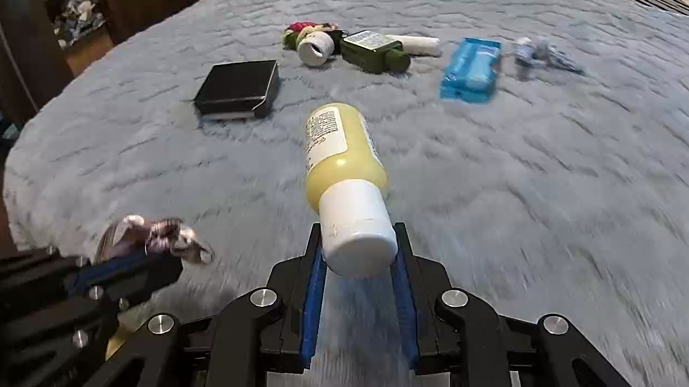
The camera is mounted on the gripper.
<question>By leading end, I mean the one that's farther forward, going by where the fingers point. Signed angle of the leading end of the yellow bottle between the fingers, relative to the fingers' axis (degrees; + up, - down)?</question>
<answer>26</answer>
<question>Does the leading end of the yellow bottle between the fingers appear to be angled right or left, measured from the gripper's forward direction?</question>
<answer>left</answer>
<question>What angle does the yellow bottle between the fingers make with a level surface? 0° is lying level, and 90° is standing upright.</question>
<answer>2 deg</answer>
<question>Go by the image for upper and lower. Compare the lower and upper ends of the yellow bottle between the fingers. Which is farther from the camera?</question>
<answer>upper</answer>
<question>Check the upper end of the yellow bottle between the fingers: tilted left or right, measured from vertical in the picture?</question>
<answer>left</answer>
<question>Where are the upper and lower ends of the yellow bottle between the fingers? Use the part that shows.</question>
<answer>328,103 and 366,276</answer>
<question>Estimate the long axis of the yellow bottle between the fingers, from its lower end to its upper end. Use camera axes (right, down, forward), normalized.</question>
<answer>[-0.15, -0.73, 0.66]</answer>
